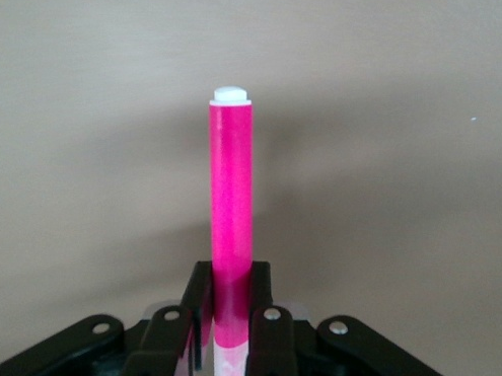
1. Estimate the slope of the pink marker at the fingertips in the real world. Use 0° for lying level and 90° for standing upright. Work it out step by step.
Ends: upper (231, 87); lower (231, 375)
Axis, lower to upper (right, down, forward): x=0.01, y=-0.96, z=-0.29
Up: x=0.07, y=0.31, z=-0.95
Result: 1 degree
